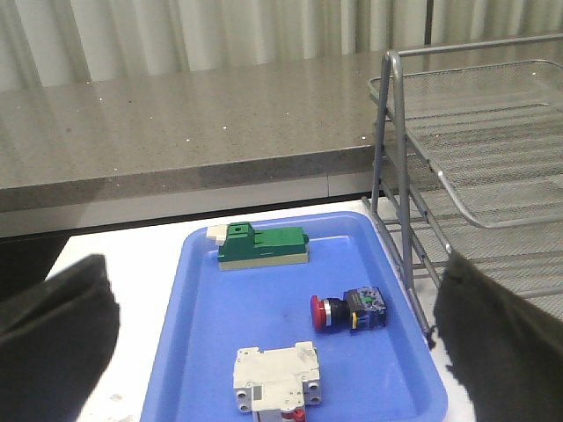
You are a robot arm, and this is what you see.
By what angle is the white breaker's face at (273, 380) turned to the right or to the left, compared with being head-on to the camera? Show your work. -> Normal (right, down, forward): x=-0.07, y=-0.84, z=-0.55
Result: left by 6 degrees
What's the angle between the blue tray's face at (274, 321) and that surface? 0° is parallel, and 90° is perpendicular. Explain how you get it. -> Normal (right, down, forward): x=-0.09, y=-0.85, z=-0.53
Other normal: x=-0.07, y=-0.84, z=-0.55
Result: 2 degrees
